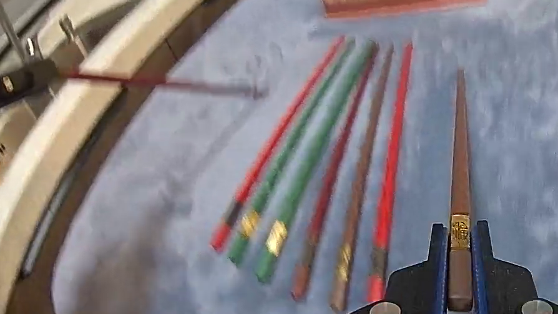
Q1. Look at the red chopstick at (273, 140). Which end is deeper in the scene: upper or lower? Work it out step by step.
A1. Ends: upper (343, 36); lower (214, 249)
Axis, lower to upper (right, down, forward): (0.47, -0.77, 0.43)
Result: the upper end

